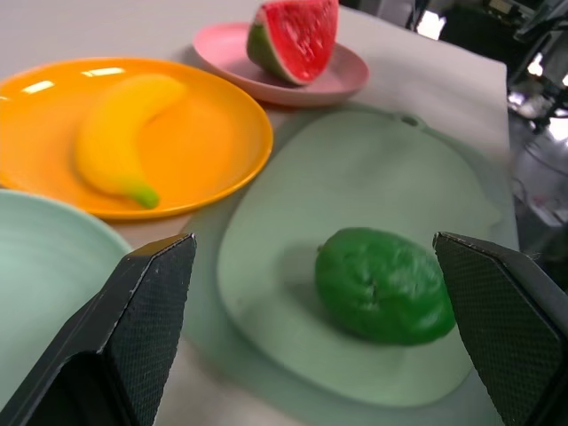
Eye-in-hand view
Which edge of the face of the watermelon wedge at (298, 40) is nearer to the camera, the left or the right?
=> Left
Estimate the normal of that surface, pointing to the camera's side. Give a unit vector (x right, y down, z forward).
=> [0.80, 0.26, -0.54]
